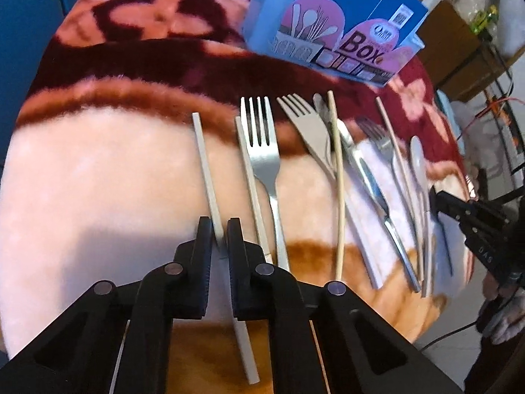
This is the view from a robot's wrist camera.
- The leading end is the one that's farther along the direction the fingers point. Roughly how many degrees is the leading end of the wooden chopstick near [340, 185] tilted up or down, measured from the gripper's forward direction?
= 58 degrees up
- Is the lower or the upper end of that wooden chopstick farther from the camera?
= The upper end
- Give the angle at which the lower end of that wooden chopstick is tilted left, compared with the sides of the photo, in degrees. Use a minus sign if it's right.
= -3
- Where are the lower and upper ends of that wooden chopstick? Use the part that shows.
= [338, 280] and [329, 90]
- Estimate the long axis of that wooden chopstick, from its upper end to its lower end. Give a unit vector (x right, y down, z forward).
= x=-0.03, y=0.99, z=-0.15
